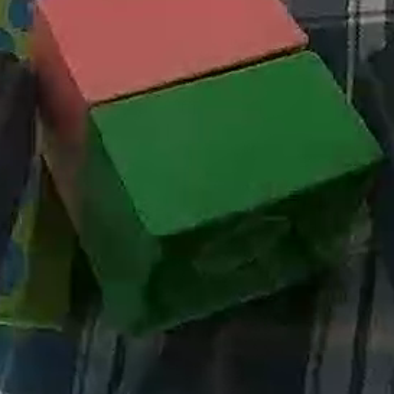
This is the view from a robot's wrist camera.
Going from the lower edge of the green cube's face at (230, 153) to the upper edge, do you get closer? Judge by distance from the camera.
No

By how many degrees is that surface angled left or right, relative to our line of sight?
Right by 7 degrees

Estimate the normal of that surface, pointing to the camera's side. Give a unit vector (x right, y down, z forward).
x=0.07, y=-0.46, z=-0.88

